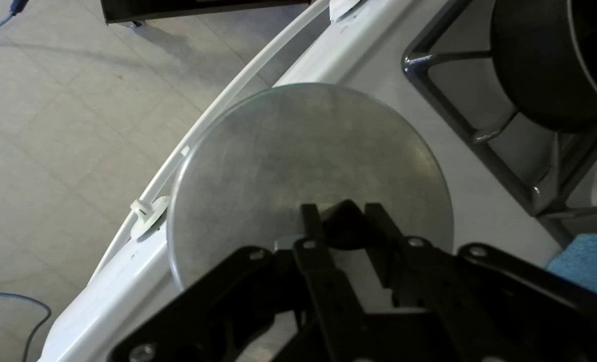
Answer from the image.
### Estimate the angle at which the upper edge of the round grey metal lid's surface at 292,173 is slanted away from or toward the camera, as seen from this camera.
8° away from the camera

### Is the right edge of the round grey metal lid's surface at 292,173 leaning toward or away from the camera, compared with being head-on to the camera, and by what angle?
11° away from the camera

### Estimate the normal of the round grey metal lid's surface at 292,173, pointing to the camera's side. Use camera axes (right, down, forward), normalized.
(0.20, -0.11, -0.97)

